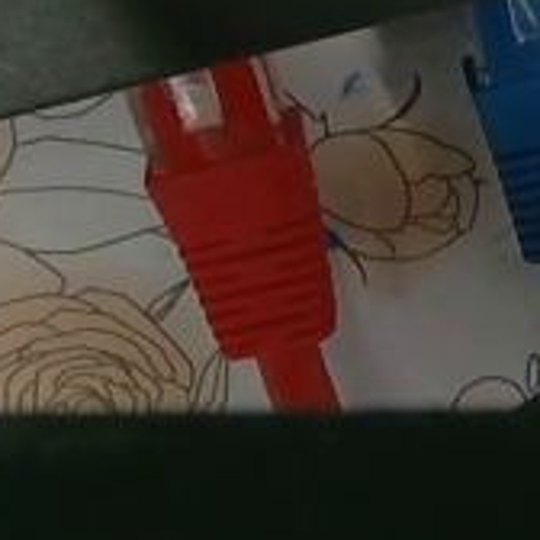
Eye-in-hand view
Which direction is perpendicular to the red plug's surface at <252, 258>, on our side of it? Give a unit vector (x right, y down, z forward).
x=0.02, y=0.52, z=-0.85
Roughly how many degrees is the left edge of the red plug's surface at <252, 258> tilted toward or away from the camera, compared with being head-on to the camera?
0°
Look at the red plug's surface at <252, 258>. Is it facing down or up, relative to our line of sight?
Down
